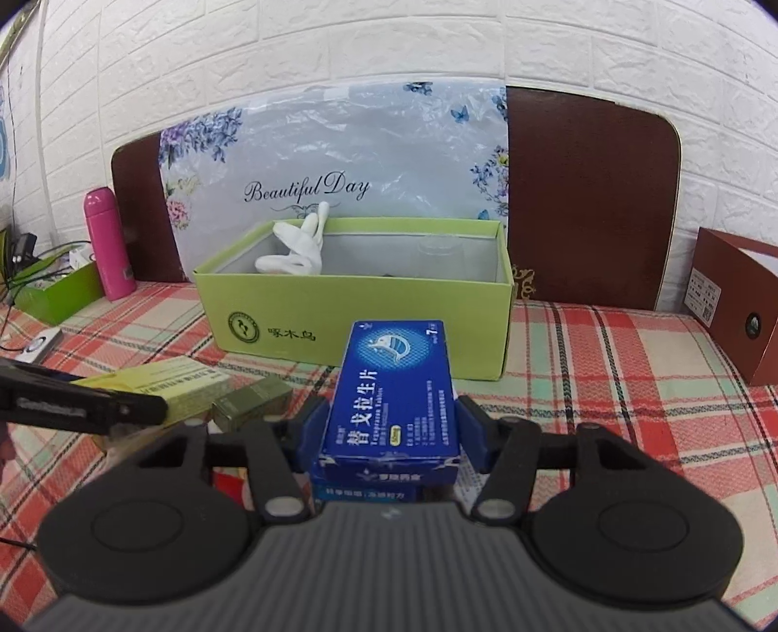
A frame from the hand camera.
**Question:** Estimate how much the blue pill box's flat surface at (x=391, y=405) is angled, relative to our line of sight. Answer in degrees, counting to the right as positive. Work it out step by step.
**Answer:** Normal (right, down, forward): [-0.06, -0.86, -0.50]
Result: -5

